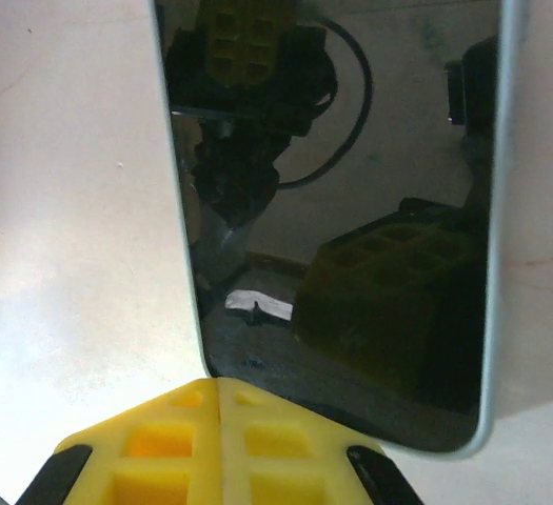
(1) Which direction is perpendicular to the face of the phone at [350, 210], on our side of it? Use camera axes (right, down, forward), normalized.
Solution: x=-0.42, y=0.27, z=-0.87
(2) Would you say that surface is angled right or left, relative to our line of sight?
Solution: Left.
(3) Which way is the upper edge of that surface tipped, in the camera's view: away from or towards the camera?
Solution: Towards.
